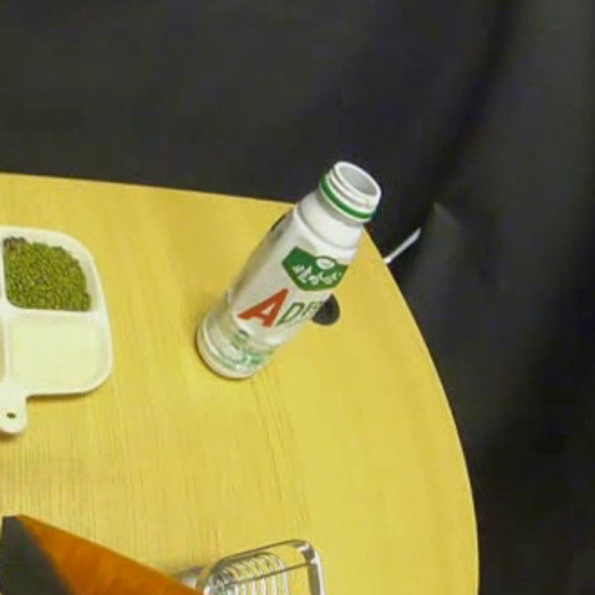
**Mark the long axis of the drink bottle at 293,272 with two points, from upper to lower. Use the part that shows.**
363,170 and 210,368

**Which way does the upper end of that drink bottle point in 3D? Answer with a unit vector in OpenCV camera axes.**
[0.55, -0.67, -0.51]

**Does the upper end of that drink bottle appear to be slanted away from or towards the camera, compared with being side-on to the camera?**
towards

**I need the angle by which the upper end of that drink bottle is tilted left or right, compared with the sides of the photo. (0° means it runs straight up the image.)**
38° right

